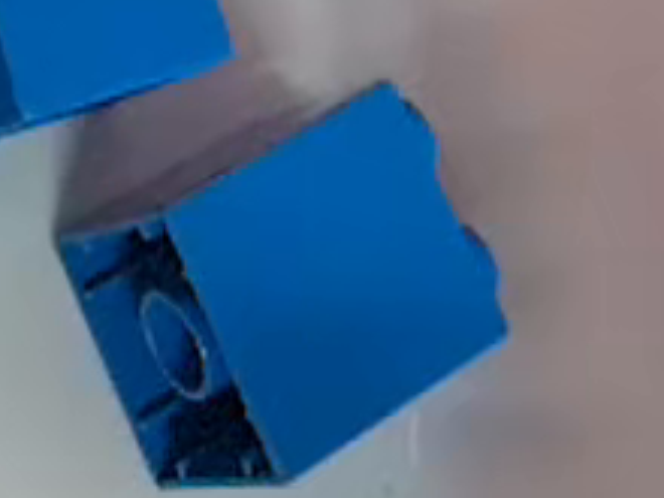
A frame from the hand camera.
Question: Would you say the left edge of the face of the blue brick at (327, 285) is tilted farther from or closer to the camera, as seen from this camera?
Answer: Closer to the camera.

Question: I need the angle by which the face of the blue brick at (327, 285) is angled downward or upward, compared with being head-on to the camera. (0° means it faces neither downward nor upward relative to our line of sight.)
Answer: 8° upward.

